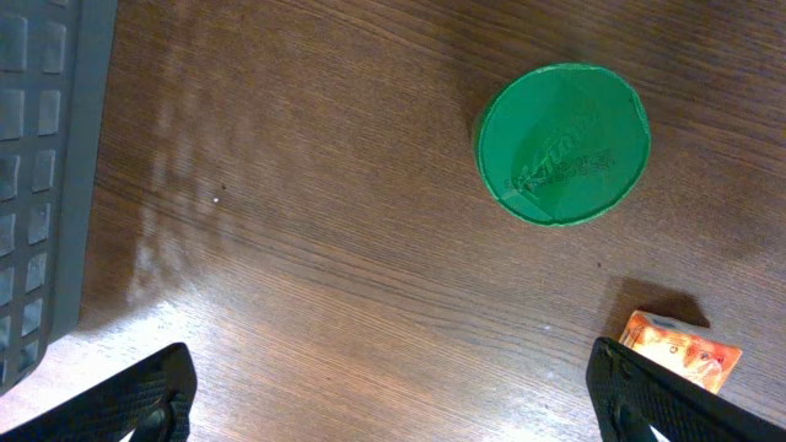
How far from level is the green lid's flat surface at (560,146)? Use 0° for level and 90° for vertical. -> 1°
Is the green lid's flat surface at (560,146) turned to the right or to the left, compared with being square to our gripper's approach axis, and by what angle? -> left by 10°
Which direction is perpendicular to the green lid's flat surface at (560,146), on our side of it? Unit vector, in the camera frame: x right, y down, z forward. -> (-0.17, 0.27, -0.95)
